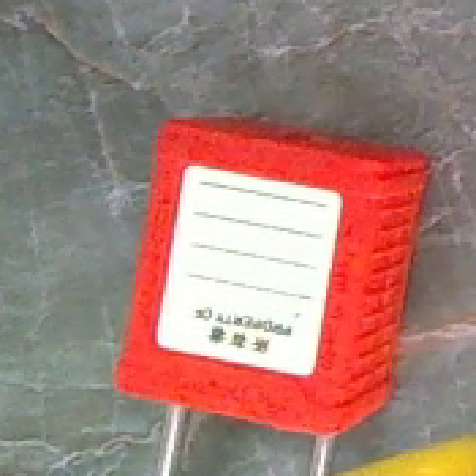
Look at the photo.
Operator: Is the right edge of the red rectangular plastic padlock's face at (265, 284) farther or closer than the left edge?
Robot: closer
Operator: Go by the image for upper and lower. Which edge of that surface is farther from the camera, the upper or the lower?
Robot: the lower edge
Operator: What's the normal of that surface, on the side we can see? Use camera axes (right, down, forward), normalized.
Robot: x=-0.52, y=0.11, z=-0.85
